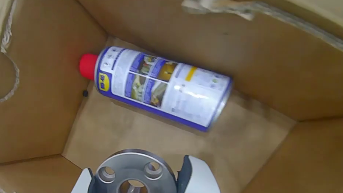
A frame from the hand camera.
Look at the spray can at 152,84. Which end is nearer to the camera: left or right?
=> Right.
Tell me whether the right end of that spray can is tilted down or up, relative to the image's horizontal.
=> Down.
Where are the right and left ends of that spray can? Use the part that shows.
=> 223,108 and 79,61
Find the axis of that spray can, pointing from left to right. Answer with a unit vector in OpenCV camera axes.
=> (0.92, 0.33, -0.19)
